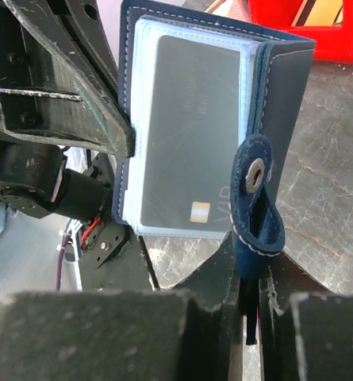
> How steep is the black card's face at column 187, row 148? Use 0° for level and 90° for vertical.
64 deg
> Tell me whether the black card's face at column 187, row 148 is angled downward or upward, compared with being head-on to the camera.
down
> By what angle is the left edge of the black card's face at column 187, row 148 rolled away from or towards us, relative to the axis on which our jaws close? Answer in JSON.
{"direction": "towards", "degrees": 6}
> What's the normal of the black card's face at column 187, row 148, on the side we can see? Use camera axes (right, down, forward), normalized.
(-0.09, 0.43, -0.90)
